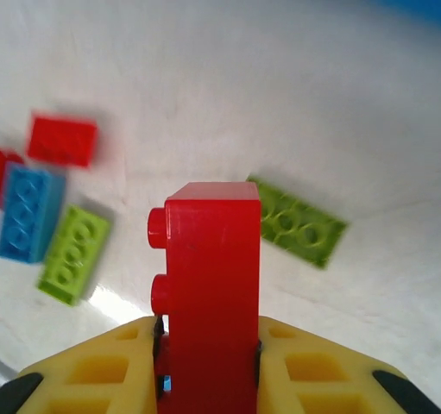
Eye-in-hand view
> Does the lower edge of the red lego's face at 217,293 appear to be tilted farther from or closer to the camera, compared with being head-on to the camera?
Farther.
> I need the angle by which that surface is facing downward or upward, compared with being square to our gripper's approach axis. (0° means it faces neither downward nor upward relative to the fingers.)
Up by 19 degrees.
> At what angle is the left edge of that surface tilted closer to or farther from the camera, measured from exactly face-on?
Farther by 5 degrees.
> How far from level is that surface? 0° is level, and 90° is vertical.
11 degrees.
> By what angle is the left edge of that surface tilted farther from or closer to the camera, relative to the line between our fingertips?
Farther by 7 degrees.
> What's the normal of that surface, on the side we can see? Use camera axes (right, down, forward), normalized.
[-0.07, 0.12, -0.99]
